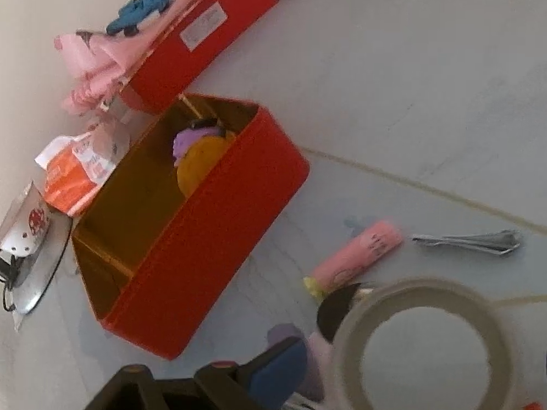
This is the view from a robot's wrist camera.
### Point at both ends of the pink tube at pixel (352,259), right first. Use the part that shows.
(396,226) and (309,292)

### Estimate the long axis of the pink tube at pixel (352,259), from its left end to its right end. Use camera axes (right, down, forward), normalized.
(0.76, -0.61, -0.22)

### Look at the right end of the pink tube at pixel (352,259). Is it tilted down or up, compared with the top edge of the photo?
Up.

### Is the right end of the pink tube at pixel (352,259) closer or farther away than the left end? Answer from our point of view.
Closer.

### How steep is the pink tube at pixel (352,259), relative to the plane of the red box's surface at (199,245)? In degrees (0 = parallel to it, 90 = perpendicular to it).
25 degrees.

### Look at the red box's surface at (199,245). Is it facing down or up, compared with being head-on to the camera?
Down.

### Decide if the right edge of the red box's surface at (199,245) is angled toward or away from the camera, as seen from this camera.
Away from the camera.

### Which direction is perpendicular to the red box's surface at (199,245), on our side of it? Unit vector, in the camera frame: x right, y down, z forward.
(0.53, 0.27, -0.80)

